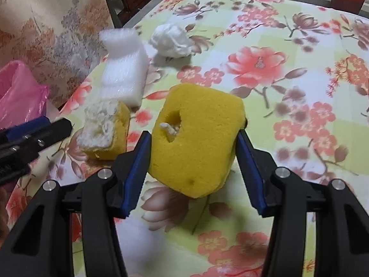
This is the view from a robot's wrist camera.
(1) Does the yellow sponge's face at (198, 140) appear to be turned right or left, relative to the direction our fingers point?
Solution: Left.
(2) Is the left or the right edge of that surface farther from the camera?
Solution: Left.
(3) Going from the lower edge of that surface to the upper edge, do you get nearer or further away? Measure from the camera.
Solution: Further away.
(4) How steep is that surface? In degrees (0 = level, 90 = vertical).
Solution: 12 degrees.
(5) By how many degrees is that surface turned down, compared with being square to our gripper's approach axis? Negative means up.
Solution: -42
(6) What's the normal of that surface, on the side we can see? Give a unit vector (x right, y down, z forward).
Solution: x=-0.31, y=-0.21, z=-0.93
